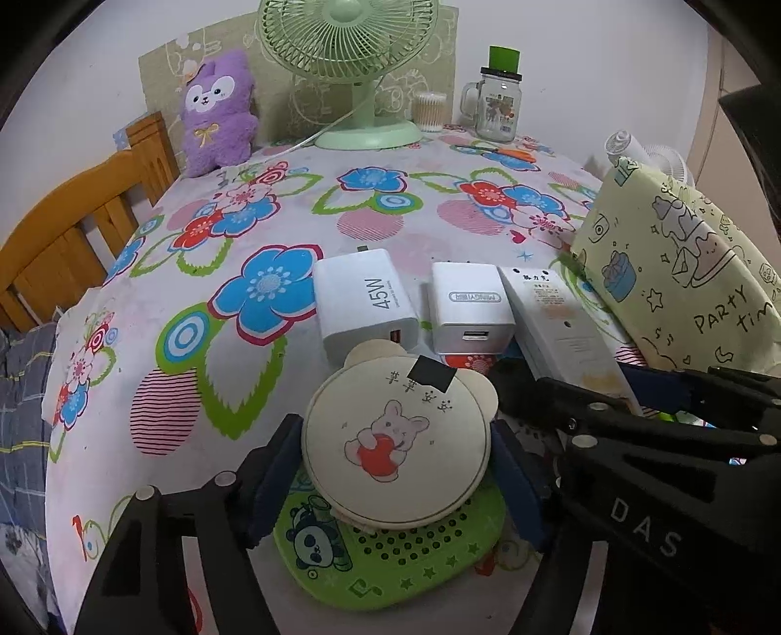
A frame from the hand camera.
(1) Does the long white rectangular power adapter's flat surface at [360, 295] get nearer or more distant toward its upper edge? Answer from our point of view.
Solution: more distant
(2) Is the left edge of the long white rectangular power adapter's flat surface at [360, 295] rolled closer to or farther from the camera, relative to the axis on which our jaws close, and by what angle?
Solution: 2 degrees farther
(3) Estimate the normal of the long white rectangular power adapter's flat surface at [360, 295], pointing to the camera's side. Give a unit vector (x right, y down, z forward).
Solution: (-0.03, -0.65, -0.76)
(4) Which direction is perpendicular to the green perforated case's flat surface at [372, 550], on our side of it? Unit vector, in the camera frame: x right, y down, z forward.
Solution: (-0.01, -0.66, -0.75)
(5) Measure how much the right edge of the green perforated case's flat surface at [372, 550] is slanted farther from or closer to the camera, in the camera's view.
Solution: 4 degrees closer
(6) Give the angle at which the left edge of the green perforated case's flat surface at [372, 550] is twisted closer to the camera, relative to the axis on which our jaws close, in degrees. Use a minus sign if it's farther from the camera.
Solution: -1
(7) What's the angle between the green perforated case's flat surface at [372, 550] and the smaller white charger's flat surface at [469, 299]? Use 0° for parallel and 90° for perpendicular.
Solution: 0 degrees
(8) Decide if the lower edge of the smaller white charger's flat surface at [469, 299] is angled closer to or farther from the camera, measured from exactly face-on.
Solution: closer
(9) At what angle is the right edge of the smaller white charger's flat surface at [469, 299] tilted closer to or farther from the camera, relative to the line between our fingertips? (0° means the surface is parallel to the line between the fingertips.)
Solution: 0 degrees
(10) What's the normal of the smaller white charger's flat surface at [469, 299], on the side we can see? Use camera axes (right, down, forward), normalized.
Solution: (0.00, -0.65, -0.76)
